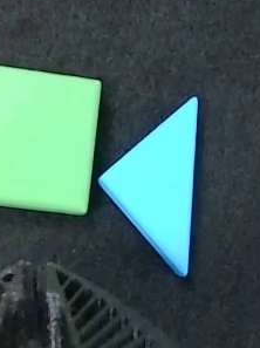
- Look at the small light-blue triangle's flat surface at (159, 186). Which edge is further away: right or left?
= right
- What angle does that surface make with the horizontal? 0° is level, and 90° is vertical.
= 1°
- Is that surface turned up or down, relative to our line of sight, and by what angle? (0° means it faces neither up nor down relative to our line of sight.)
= 6° up
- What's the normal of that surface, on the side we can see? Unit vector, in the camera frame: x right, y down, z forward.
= (0.15, -0.12, -0.98)
